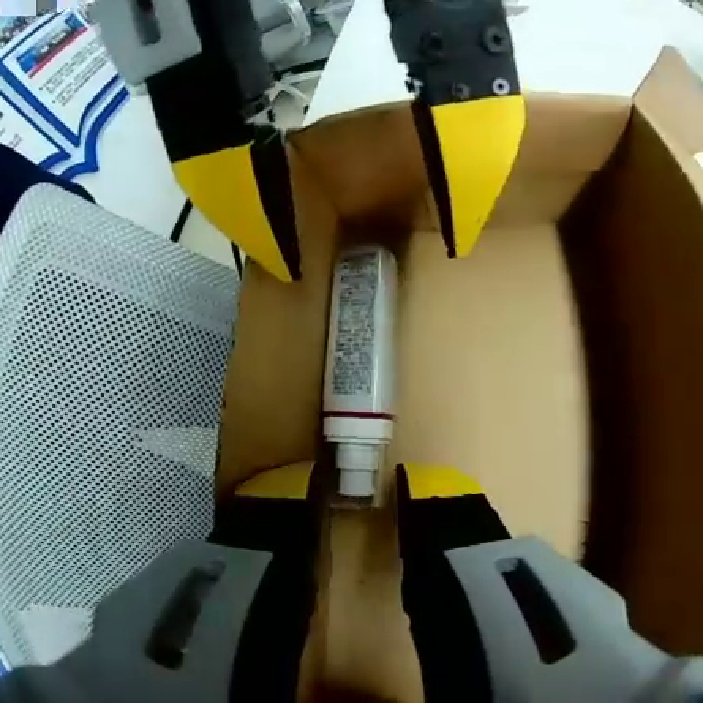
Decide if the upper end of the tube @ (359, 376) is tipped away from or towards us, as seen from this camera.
away

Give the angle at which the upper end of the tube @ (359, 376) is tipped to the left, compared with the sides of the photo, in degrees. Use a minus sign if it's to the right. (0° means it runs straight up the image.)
-3

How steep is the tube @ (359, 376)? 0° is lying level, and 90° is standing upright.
1°

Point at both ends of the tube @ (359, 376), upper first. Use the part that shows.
(364, 244) and (353, 507)

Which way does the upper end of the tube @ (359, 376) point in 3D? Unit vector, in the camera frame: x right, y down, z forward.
[0.05, -0.97, 0.25]

